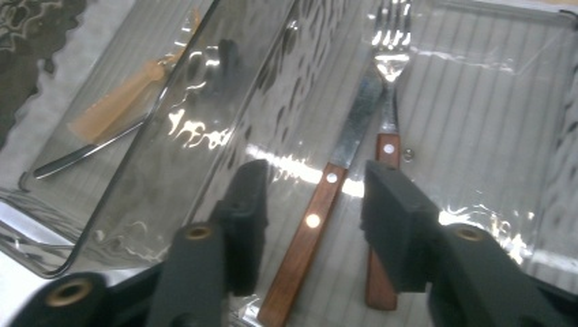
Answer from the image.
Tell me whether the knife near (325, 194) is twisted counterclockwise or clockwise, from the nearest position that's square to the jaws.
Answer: clockwise
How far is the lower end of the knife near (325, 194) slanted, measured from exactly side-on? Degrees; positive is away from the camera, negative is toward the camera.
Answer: -17
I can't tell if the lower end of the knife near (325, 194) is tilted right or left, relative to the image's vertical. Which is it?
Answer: left
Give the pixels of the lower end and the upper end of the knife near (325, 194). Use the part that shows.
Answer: (266, 325) and (382, 67)
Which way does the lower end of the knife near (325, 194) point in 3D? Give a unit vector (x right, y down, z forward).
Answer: [-0.43, 0.86, -0.28]
